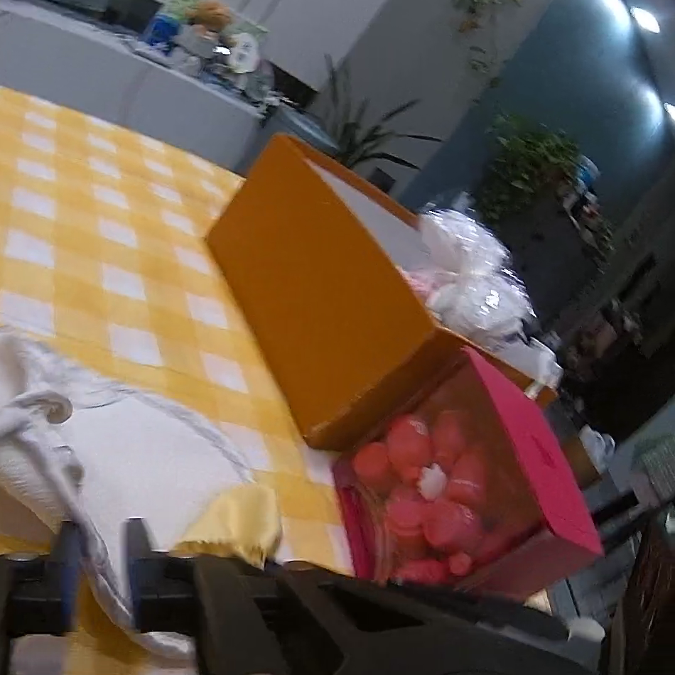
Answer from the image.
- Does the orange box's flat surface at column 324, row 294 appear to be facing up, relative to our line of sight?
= Yes
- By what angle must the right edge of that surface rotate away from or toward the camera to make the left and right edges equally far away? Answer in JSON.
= {"turn": "away", "degrees": 40}
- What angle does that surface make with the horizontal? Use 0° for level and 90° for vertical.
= 89 deg
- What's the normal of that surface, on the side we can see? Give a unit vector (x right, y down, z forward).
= [-0.60, -0.18, -0.78]
